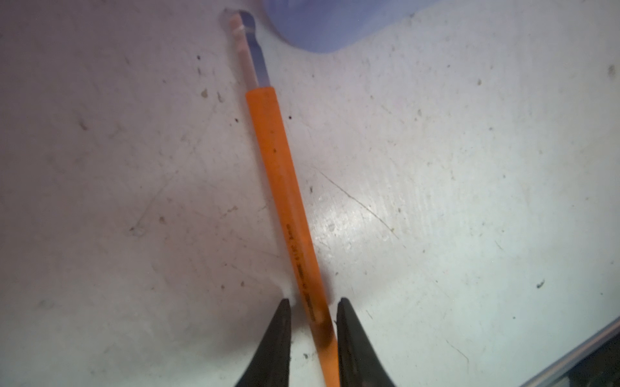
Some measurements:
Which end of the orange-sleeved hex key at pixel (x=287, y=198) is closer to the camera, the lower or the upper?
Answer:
upper
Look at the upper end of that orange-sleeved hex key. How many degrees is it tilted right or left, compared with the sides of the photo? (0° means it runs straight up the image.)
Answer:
left by 15 deg
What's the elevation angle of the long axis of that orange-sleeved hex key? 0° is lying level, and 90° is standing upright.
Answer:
2 deg
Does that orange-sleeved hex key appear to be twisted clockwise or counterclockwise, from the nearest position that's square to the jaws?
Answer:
counterclockwise
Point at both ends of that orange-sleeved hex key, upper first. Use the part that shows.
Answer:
(x=238, y=11) and (x=337, y=386)
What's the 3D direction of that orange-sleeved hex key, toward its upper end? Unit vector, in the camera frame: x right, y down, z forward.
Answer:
(-0.24, -0.94, -0.25)
